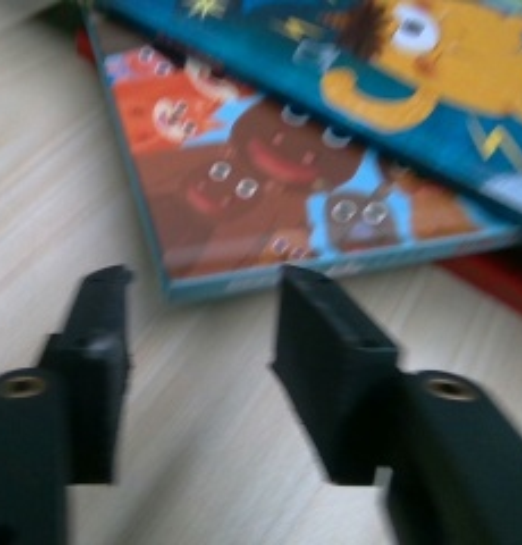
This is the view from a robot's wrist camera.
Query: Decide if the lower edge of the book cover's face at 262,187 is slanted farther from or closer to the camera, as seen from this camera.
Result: Closer
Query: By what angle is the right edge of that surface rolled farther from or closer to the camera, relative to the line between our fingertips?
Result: Farther by 5 degrees
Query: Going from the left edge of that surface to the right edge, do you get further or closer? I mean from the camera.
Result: Further
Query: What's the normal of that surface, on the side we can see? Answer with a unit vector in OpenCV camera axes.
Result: x=0.26, y=-0.54, z=-0.80
